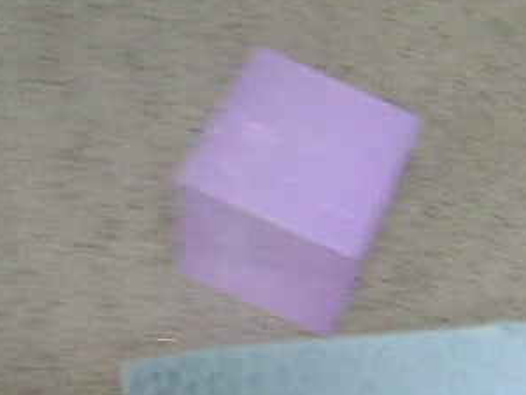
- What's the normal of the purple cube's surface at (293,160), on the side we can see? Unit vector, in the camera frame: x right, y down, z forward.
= (0.08, -0.55, -0.83)
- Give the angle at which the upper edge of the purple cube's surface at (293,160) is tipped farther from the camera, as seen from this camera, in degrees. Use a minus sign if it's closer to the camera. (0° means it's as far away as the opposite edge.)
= 36
